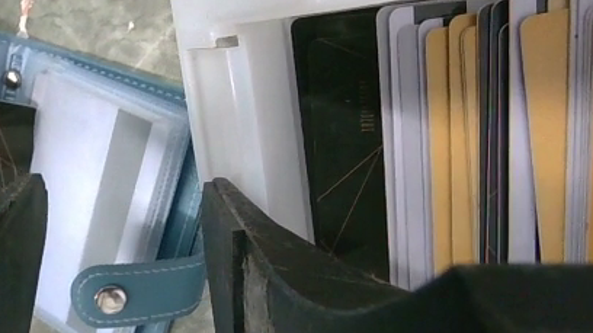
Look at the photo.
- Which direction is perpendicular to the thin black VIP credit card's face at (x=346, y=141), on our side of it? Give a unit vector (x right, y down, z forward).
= [-0.21, 0.27, -0.94]
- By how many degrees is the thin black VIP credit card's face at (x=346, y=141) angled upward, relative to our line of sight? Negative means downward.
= -14
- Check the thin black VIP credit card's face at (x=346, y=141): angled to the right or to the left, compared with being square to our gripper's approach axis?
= left
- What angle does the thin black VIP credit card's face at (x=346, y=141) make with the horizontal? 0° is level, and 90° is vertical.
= 5 degrees
